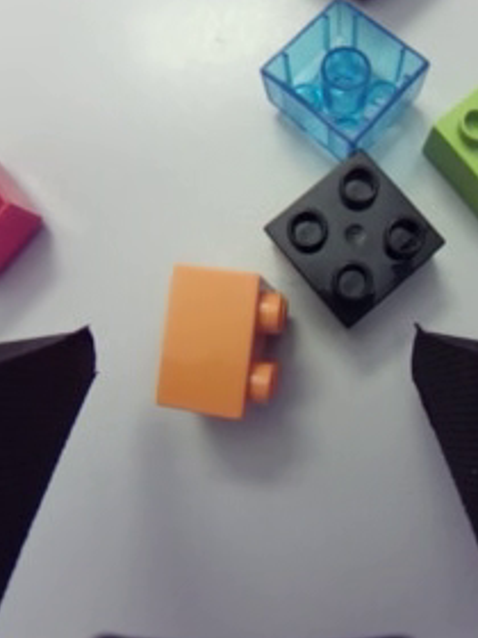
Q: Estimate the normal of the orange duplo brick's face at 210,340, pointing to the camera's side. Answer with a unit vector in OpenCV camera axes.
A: (-0.15, -0.02, -0.99)
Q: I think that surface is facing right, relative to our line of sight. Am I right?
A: no
